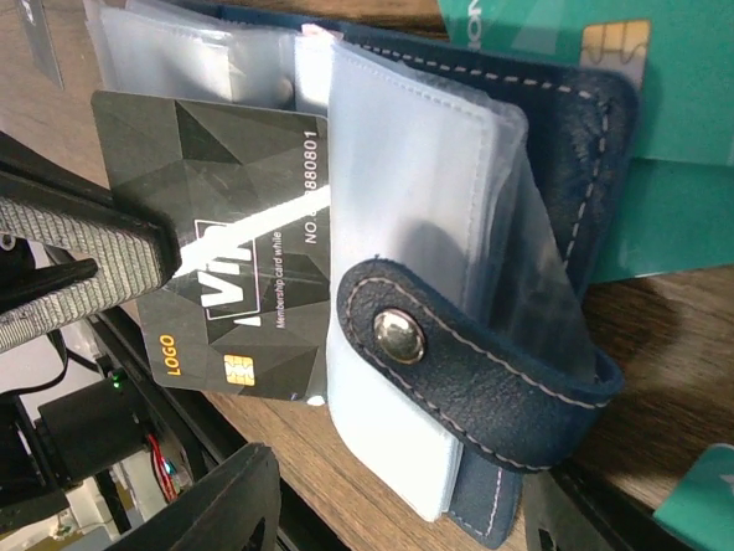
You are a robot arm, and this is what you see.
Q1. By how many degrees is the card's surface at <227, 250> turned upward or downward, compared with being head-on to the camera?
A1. down by 29°

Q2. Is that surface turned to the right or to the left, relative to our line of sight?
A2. left

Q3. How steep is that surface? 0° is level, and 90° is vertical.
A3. 39°

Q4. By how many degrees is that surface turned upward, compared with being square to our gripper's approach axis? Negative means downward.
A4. -7

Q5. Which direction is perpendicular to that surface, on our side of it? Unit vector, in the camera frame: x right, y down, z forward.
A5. x=-0.17, y=0.48, z=-0.86

